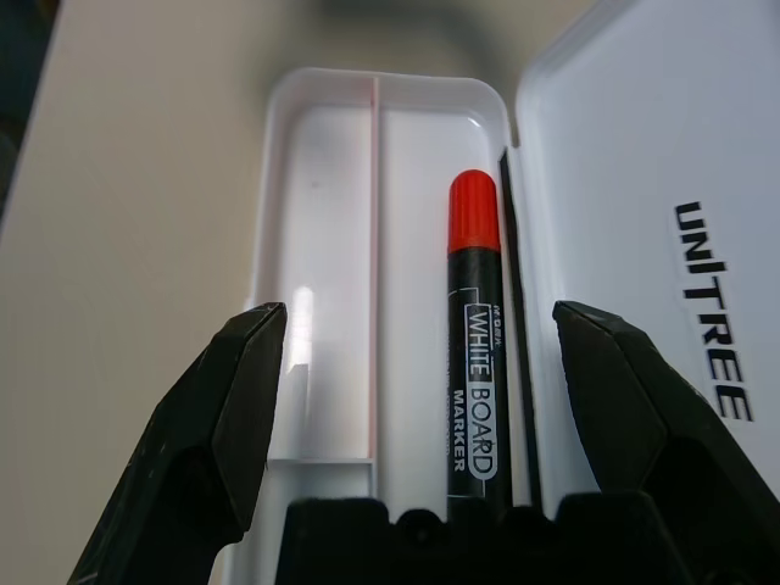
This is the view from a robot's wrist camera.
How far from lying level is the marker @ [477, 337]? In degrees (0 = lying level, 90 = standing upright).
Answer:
2°
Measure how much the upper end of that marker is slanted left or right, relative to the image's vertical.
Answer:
left by 2°
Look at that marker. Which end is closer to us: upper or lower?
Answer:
the lower end
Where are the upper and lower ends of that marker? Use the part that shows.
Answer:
[471, 170] and [483, 515]
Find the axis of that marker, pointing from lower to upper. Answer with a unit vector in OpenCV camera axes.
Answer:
[0.03, -0.93, 0.35]
